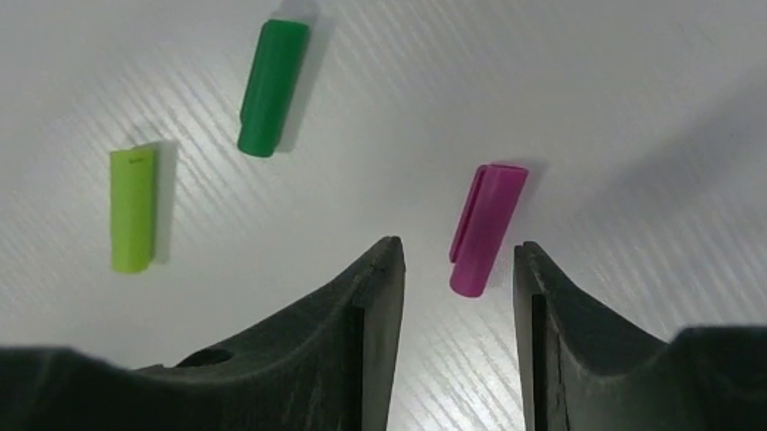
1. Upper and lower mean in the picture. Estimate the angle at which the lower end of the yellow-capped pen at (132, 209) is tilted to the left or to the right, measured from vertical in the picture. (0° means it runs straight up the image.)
left by 2 degrees
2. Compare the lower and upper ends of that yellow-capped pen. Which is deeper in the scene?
lower
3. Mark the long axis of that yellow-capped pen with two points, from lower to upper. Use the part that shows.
(130, 272) and (135, 146)
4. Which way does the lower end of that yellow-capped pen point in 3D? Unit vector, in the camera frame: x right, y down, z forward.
x=-0.13, y=0.94, z=0.31
